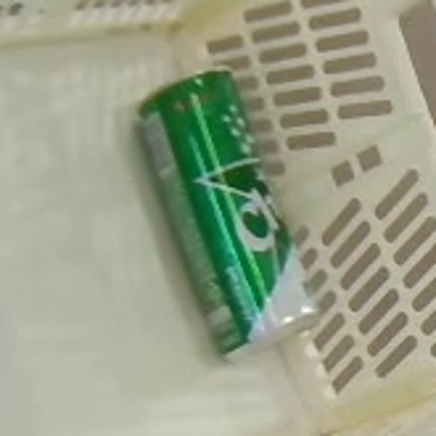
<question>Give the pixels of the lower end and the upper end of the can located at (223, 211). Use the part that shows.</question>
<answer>(271, 341) and (180, 80)</answer>
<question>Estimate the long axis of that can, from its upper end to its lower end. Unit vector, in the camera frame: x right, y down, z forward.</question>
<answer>[0.36, 0.92, -0.16]</answer>
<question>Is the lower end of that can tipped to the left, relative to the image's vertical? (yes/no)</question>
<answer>no</answer>
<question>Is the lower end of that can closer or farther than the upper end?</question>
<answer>closer</answer>
